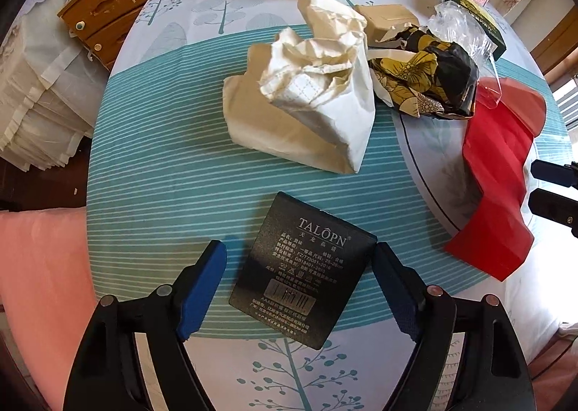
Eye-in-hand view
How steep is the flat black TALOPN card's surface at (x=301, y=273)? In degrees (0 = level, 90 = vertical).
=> 3 degrees
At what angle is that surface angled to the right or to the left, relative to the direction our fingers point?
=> 3 degrees left
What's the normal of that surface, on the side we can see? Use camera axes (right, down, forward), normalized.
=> [-0.07, -0.08, -0.99]
